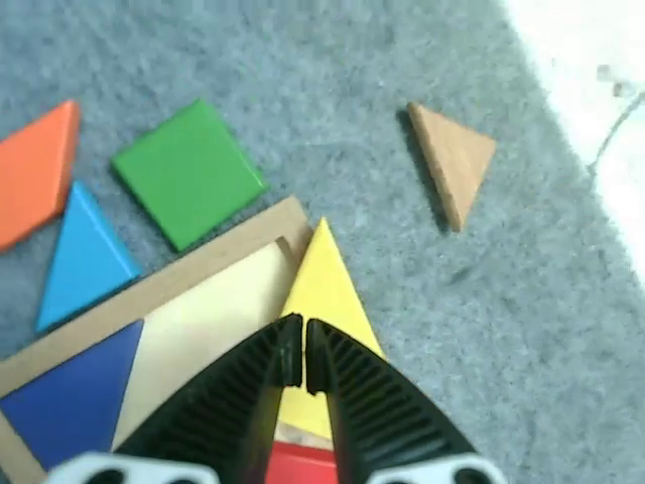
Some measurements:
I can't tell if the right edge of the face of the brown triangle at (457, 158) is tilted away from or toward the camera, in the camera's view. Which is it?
away

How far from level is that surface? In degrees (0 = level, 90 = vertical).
1 degree

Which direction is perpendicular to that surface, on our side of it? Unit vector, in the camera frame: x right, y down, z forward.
[0.14, 0.06, -0.99]

